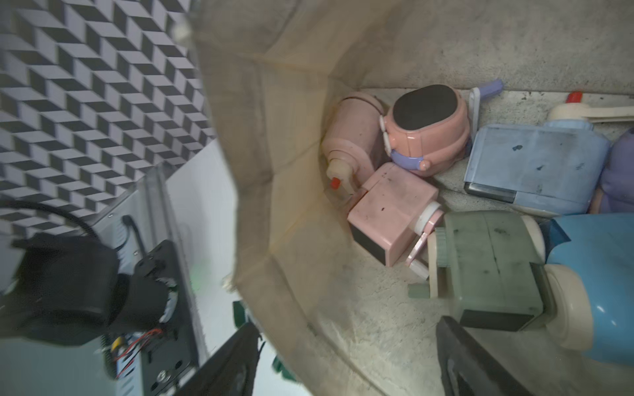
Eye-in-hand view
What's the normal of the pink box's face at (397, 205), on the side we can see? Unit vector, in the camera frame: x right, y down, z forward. [-0.29, -0.50, -0.82]
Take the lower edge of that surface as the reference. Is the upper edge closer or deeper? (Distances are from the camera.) deeper
